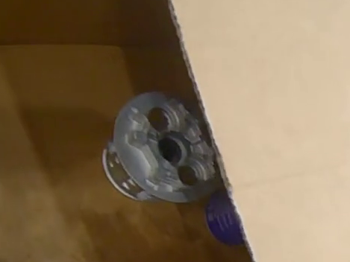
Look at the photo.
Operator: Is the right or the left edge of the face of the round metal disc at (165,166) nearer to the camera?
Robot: Left
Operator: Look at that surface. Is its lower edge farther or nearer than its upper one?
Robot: Nearer
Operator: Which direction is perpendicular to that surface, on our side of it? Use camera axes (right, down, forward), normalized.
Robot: x=0.32, y=-0.23, z=-0.92
